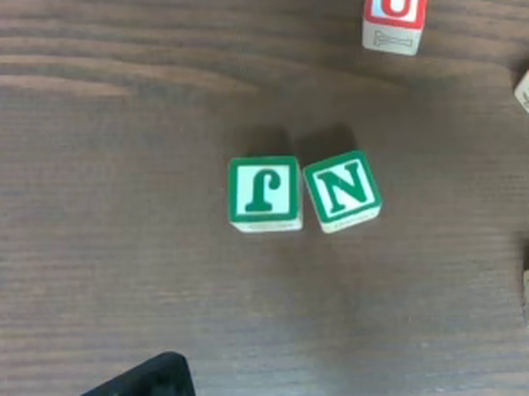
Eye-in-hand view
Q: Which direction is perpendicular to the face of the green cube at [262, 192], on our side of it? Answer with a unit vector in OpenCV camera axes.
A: (-0.13, -0.17, -0.98)
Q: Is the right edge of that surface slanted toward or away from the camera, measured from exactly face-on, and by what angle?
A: Toward the camera by 8°.
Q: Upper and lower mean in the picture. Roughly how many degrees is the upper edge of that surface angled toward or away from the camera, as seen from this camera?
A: Away from the camera by 11°.
